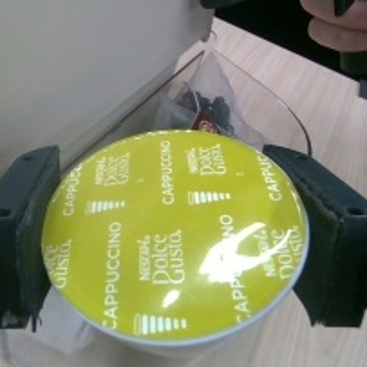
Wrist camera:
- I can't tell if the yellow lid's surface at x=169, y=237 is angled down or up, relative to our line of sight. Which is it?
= up
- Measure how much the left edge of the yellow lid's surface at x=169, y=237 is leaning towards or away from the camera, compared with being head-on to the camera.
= 4° away
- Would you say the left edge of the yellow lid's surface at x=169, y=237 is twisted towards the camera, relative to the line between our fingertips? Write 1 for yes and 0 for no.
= 0
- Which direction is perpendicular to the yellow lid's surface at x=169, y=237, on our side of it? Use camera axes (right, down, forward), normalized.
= (-0.03, -0.61, -0.79)
